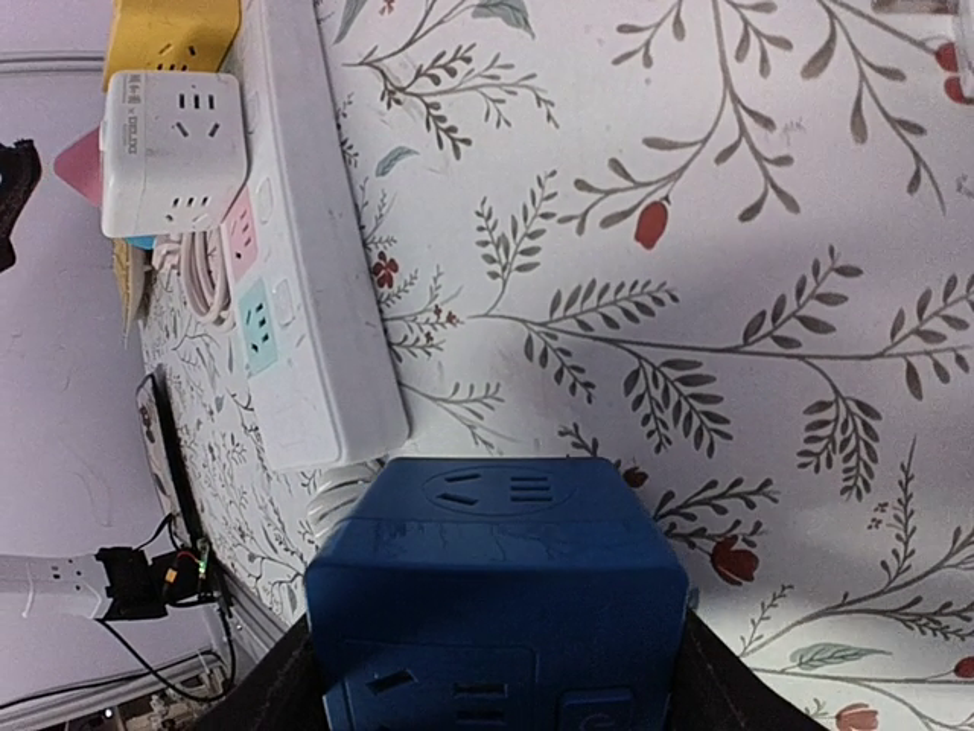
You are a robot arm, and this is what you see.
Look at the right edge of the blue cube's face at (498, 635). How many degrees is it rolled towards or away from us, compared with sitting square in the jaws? 2° towards us.
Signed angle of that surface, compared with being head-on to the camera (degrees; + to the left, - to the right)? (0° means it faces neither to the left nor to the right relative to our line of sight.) 1
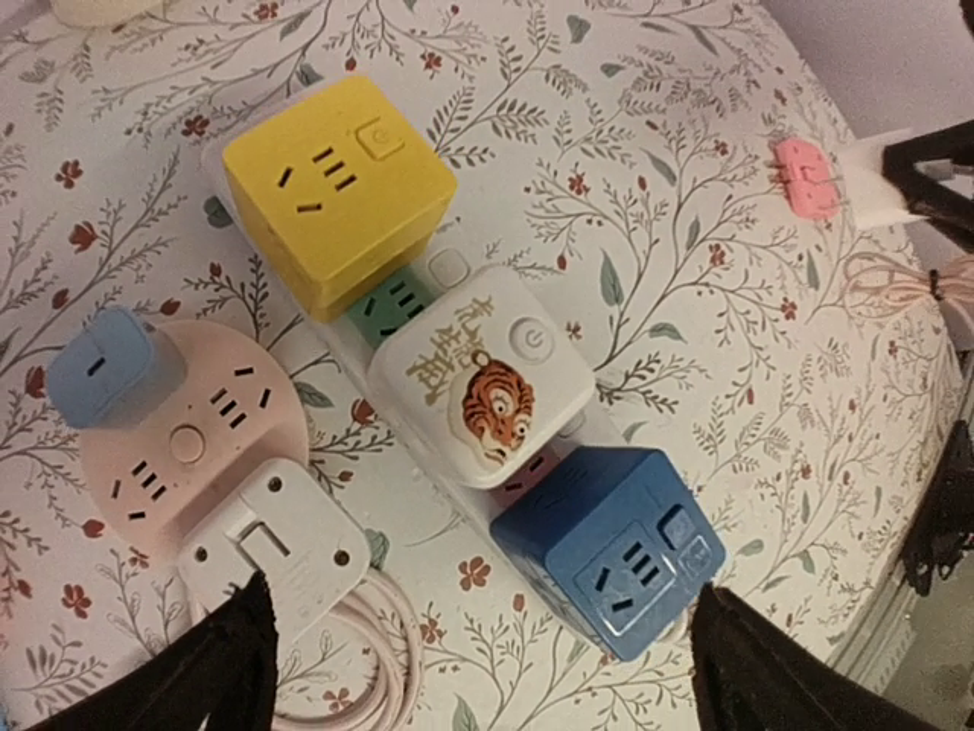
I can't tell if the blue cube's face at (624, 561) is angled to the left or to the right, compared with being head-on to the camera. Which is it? To the right.
